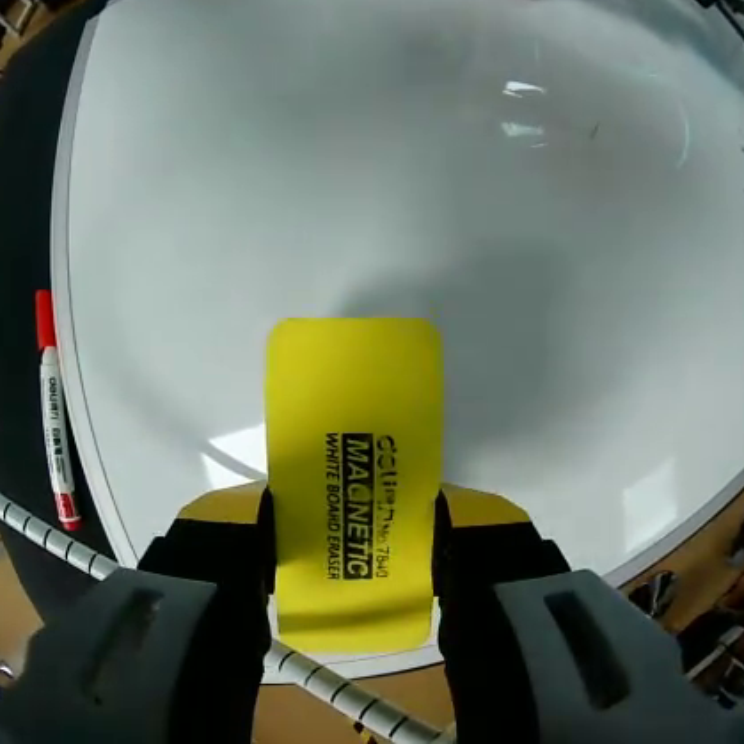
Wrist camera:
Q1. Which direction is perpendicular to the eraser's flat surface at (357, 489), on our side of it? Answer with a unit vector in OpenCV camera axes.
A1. x=0.08, y=-0.05, z=-0.99

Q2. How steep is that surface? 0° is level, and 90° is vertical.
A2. 6°

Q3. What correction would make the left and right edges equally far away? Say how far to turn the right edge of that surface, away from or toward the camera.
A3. turn it toward the camera by 3°

